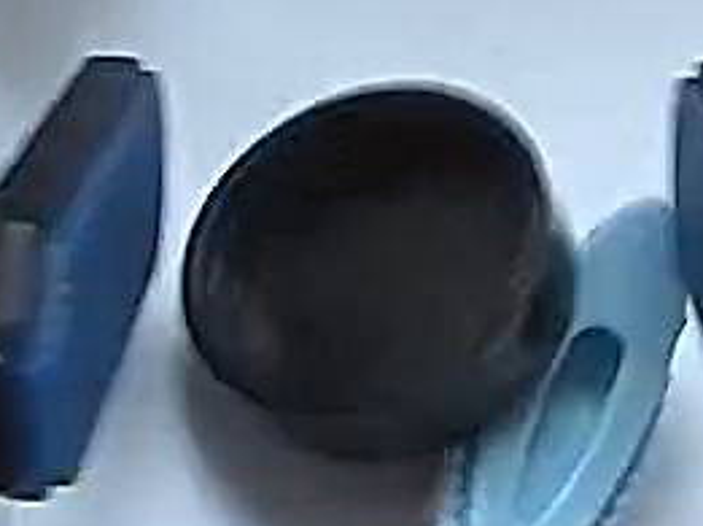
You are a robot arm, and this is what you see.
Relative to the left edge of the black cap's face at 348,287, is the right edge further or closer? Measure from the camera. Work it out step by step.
Normal (right, down, forward): (-0.17, -0.47, -0.87)
Result: closer
